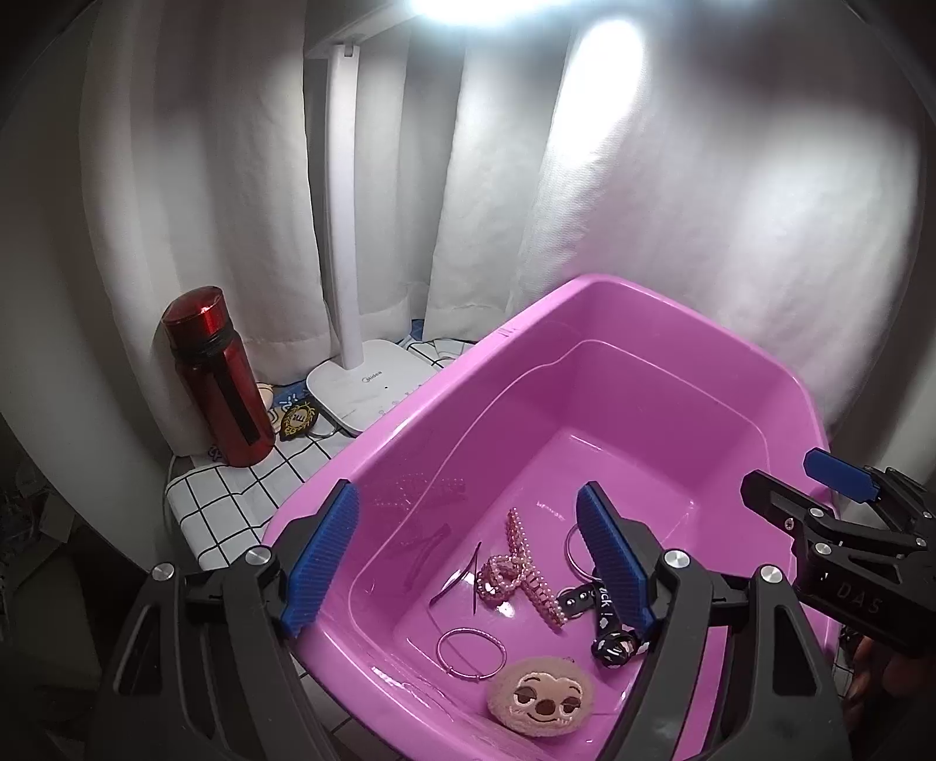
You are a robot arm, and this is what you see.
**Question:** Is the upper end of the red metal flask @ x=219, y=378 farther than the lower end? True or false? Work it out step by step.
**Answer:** Ends: upper x=188, y=292; lower x=260, y=462
Axis, lower to upper (right, down, forward): (-0.01, -0.81, -0.58)
Result: False

